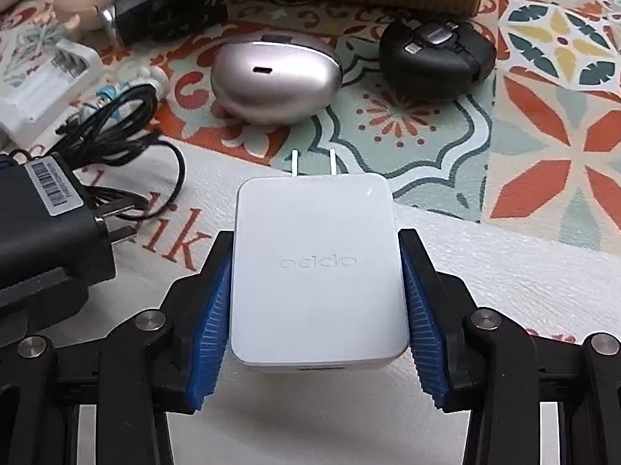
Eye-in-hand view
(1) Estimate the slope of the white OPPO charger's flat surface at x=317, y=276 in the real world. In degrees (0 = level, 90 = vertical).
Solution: 4°
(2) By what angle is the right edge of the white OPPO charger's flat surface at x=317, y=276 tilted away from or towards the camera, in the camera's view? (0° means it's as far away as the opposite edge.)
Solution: 1° towards the camera
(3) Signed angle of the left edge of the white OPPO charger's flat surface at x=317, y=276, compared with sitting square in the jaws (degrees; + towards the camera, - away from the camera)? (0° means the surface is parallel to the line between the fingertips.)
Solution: -1
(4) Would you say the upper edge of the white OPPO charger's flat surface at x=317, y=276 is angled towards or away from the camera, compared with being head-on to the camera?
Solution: away from the camera
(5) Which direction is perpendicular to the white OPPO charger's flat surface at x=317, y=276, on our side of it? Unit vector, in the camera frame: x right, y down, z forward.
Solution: x=-0.03, y=-0.41, z=-0.91
